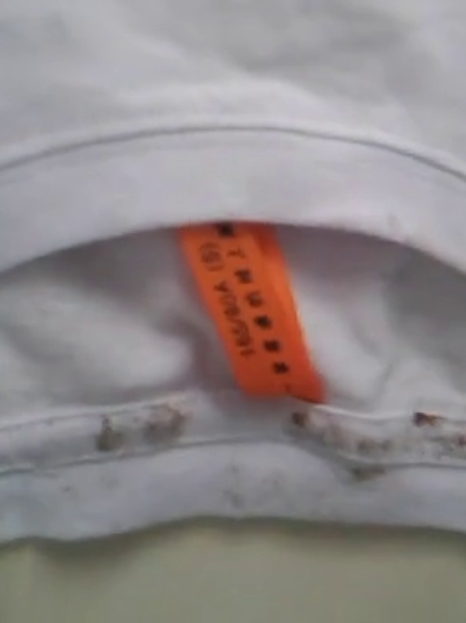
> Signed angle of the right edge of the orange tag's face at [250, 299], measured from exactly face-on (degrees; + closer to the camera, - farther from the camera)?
0
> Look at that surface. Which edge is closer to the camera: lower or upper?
Upper.
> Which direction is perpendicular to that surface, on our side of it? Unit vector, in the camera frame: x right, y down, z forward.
x=-0.02, y=0.25, z=-0.97
